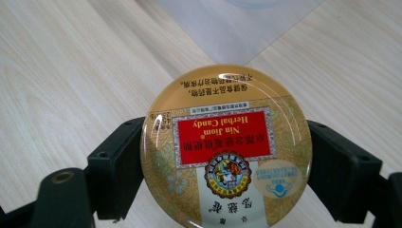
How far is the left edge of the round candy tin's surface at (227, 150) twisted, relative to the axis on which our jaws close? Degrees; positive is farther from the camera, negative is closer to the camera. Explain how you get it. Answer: Normal (right, down, forward): [-0.03, -0.13, -0.99]
Line between the fingertips: [1.00, 0.01, 0.01]
Result: 2
